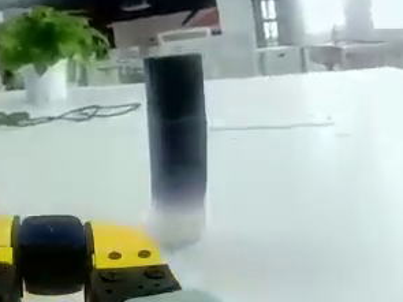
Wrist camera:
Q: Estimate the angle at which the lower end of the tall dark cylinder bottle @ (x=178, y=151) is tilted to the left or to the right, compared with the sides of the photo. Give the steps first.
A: Ends: lower (x=175, y=249); upper (x=173, y=54)
Result: 1° to the right
